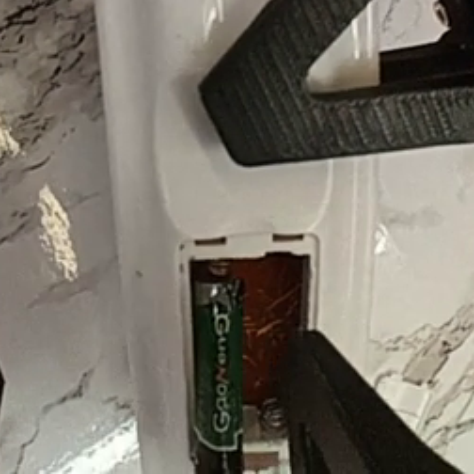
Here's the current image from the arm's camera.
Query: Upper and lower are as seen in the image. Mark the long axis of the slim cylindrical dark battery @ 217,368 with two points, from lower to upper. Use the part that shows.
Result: 219,473 and 214,264
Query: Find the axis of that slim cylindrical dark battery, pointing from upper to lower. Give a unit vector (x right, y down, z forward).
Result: [0.05, 0.97, 0.23]
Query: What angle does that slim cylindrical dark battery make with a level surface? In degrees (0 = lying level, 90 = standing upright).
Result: 7°.
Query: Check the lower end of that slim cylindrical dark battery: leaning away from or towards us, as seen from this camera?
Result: Away from us.
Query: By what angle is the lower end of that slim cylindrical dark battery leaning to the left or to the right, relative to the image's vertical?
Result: 2° to the right.
